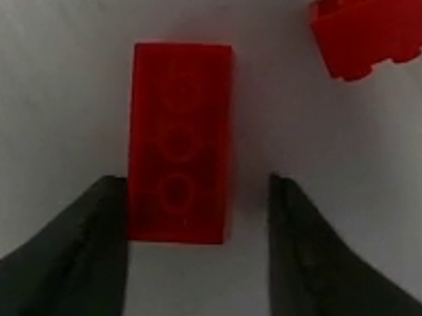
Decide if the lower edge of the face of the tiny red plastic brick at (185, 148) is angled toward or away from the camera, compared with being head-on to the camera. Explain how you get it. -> Normal (right, down, forward): [-0.13, 0.17, -0.98]
Result: Away.
